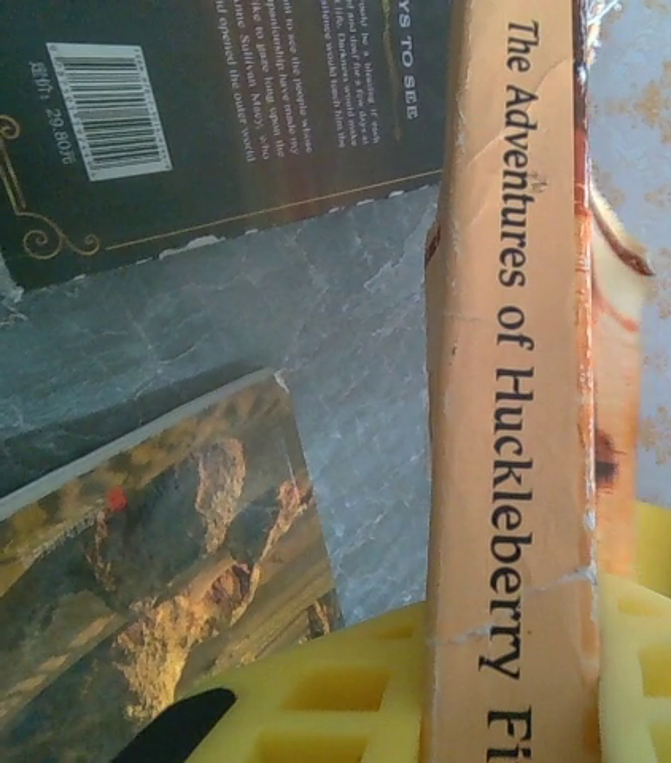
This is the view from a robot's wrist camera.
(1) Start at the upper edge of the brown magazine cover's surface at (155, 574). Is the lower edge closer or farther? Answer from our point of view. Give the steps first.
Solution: Normal (right, down, forward): [0.78, 0.09, -0.62]
Result: Farther.
